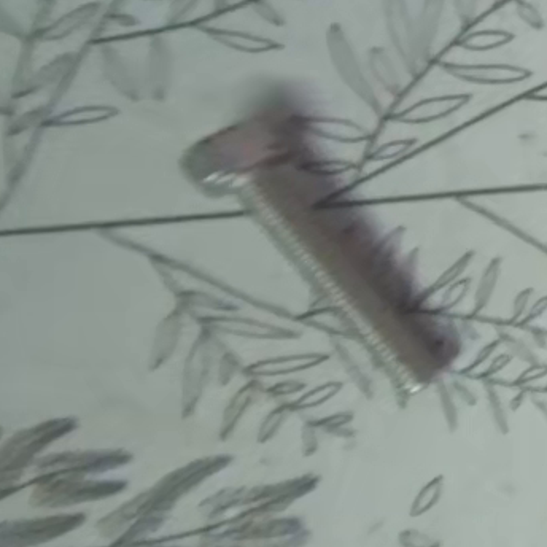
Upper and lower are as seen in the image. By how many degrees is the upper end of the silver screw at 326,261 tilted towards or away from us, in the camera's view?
14 degrees away from us
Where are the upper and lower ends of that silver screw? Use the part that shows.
211,135 and 433,379
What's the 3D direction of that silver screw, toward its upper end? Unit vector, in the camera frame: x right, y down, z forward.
x=-0.58, y=-0.78, z=0.24
